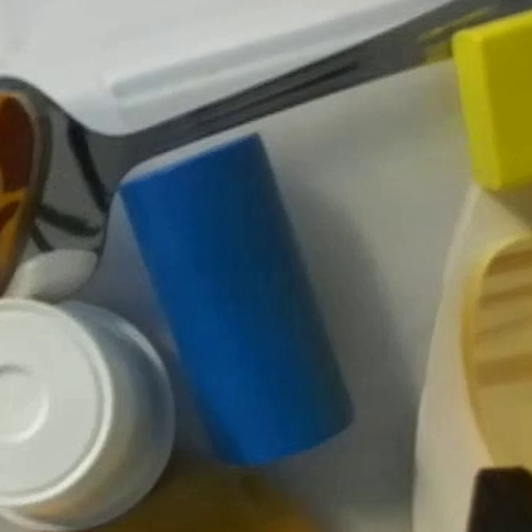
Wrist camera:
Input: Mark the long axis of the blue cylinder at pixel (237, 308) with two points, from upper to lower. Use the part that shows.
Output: (182, 158) and (293, 458)
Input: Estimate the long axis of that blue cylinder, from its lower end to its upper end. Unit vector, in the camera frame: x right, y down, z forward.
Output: x=-0.35, y=-0.94, z=0.01
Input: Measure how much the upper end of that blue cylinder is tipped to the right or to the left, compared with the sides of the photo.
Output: Left by 20 degrees
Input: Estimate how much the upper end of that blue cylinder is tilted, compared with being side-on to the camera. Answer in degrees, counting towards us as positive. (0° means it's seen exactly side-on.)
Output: 1
